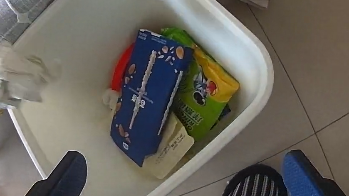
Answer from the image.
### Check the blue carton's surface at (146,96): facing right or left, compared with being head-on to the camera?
left

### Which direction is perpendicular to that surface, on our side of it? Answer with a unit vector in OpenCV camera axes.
x=-0.52, y=0.02, z=-0.86

